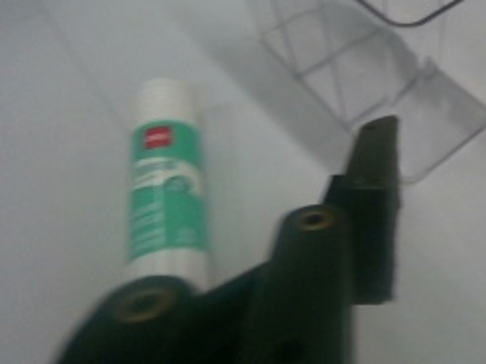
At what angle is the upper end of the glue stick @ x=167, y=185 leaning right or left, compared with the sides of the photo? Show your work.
Ends: upper x=164, y=79; lower x=170, y=296
Result: Left by 2°
